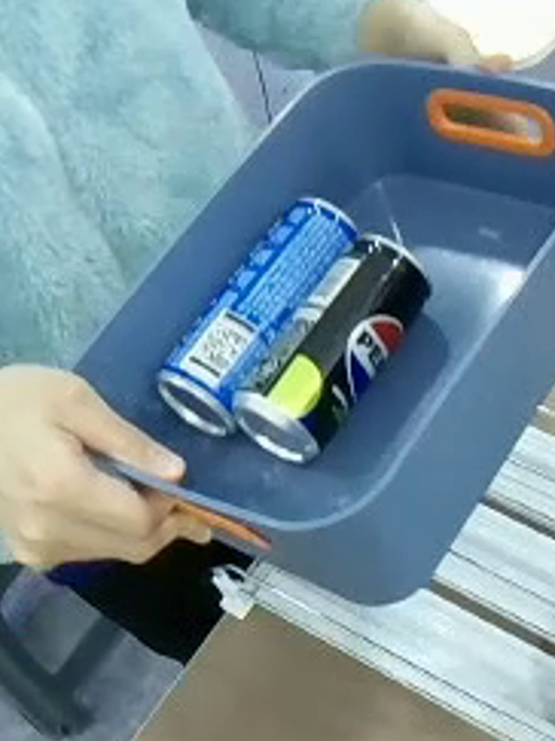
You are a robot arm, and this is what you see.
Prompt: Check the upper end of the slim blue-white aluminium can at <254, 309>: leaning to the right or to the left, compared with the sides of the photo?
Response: To the right.

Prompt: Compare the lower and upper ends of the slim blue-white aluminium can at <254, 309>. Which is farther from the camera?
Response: The upper end.

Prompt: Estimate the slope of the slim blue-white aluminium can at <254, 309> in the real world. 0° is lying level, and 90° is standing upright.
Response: 5°.

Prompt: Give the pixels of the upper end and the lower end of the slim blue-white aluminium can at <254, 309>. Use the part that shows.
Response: <334, 206> and <177, 415>

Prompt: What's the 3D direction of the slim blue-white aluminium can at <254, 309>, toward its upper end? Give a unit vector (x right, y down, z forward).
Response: (0.55, -0.77, 0.33)

